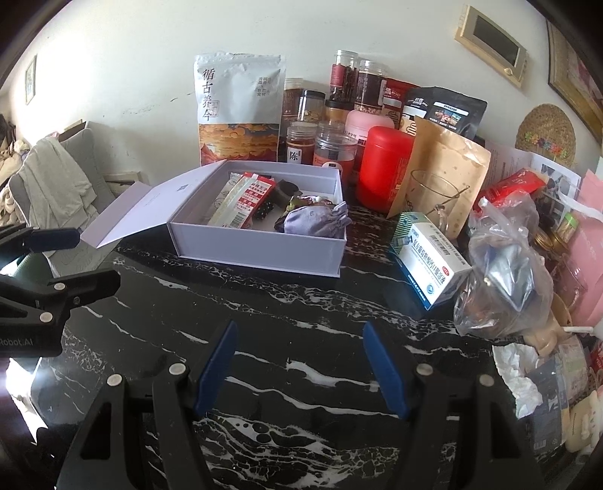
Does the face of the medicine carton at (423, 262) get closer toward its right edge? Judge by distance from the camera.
yes
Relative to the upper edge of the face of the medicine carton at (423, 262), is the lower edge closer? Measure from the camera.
no
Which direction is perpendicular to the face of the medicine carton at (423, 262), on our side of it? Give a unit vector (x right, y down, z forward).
[-0.96, 0.09, -0.25]
